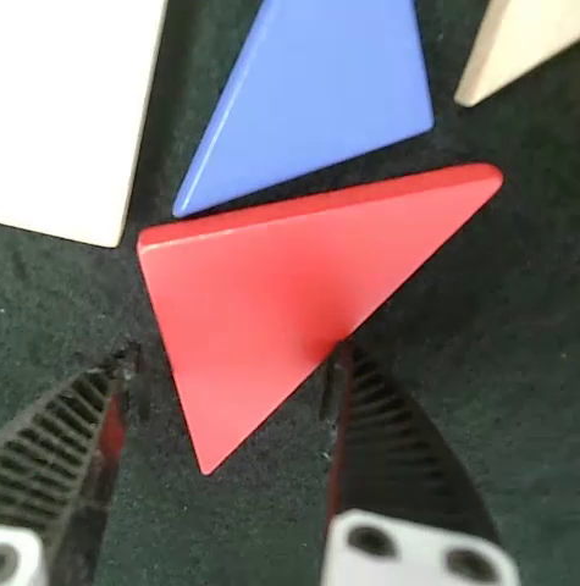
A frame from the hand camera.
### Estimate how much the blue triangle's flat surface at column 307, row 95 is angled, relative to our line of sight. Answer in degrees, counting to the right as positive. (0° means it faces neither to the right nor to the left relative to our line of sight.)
7

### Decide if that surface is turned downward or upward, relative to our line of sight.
downward

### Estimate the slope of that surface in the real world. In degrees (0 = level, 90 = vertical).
2°

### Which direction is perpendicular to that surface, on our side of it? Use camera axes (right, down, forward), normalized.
x=0.09, y=0.52, z=-0.85

